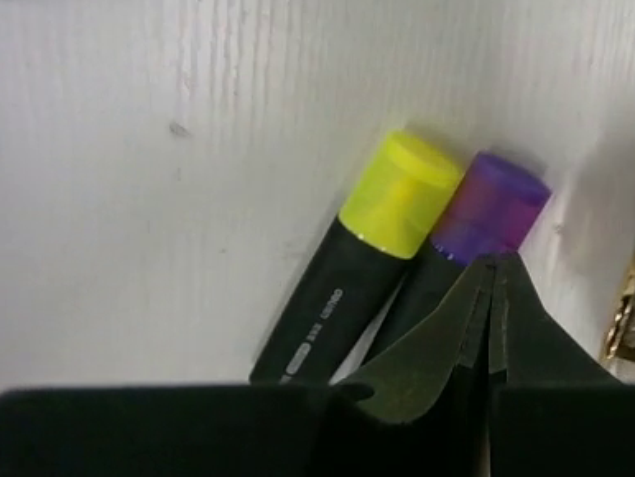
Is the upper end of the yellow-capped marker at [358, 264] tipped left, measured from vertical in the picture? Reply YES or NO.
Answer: NO
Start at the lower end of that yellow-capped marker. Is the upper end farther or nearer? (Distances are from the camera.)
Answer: nearer
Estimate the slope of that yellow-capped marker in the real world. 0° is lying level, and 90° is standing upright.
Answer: 1 degree
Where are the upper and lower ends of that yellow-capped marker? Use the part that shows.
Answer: [429, 143] and [280, 396]
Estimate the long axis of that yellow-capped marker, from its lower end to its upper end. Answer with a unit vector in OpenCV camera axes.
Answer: [0.41, -0.77, -0.49]
